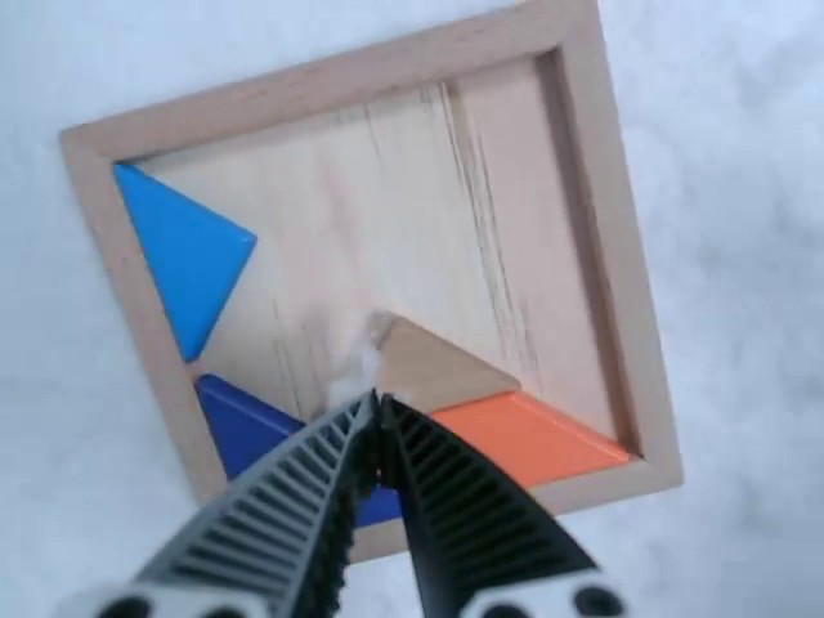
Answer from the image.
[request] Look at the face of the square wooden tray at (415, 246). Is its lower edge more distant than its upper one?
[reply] yes
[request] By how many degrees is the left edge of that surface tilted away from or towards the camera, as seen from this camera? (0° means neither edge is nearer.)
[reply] 1 deg towards the camera
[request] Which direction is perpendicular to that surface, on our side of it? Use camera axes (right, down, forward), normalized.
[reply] (0.01, 0.25, -0.97)
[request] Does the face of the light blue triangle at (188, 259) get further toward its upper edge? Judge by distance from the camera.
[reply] no
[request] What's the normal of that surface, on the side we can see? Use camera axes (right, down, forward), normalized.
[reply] (0.01, 0.25, -0.97)
